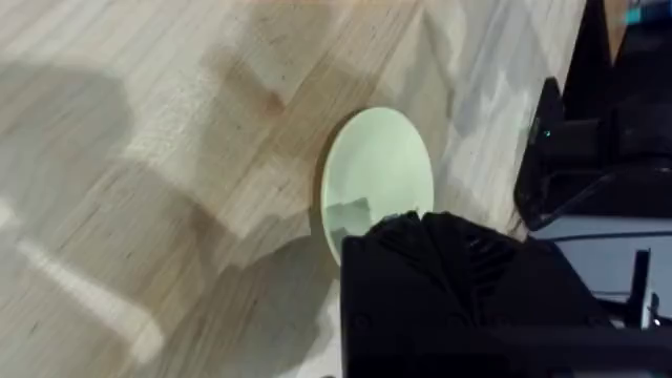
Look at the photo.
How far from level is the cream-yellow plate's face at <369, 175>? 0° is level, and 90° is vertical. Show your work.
Normal (right, down, forward): x=0.71, y=0.05, z=-0.71
Up: x=0.72, y=-0.01, z=-0.70
Result: 3 degrees

